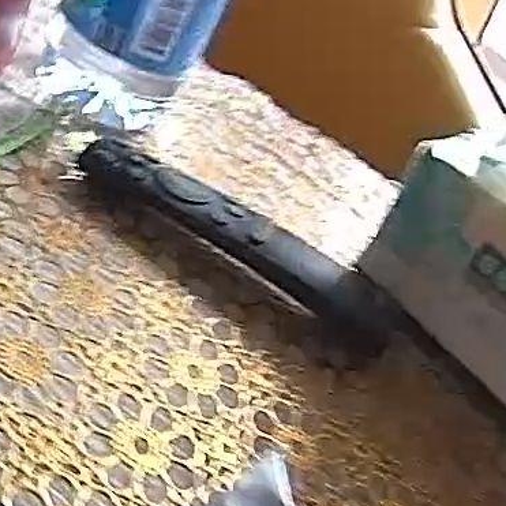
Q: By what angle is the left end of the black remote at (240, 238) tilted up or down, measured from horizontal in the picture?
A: up by 31 degrees
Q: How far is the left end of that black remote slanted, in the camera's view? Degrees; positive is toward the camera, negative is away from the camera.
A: 0
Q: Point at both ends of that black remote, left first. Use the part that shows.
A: (82, 148) and (394, 332)
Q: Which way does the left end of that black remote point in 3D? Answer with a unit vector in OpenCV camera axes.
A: x=-0.87, y=-0.49, z=-0.02
